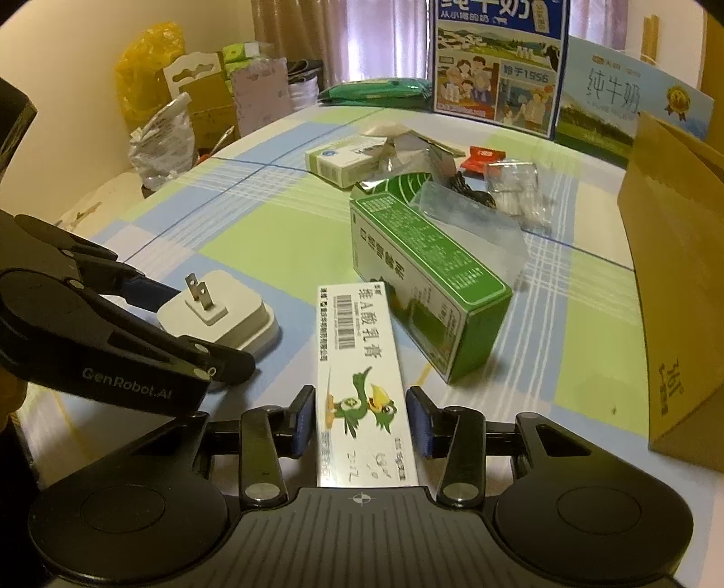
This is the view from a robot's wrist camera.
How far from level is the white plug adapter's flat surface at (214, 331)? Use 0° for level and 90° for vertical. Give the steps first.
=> Normal (right, down, forward): (-0.01, -0.70, -0.71)
Up: (-0.04, -0.71, -0.70)
Result: 2°
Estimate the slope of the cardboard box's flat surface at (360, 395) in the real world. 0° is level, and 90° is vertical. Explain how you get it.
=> Normal (right, down, forward): (-0.04, -0.73, -0.68)
Up: (-0.04, -0.71, -0.70)
Result: 2°
